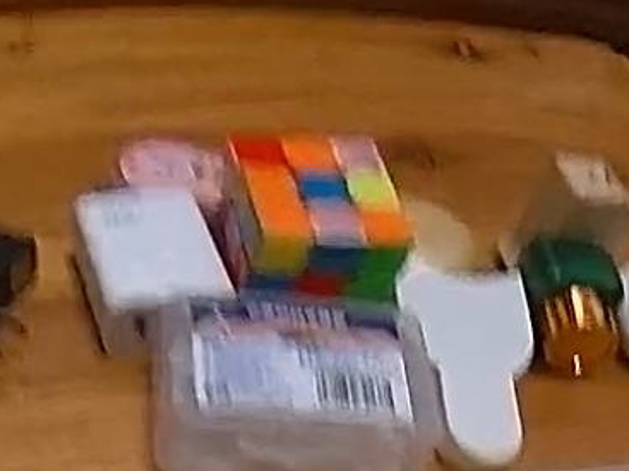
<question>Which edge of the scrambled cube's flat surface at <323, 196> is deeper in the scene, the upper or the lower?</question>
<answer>upper</answer>
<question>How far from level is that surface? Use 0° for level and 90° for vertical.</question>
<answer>2 degrees</answer>
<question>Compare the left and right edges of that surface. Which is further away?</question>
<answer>right</answer>
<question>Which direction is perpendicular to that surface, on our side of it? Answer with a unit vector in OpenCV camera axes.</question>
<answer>x=0.24, y=-0.71, z=-0.66</answer>
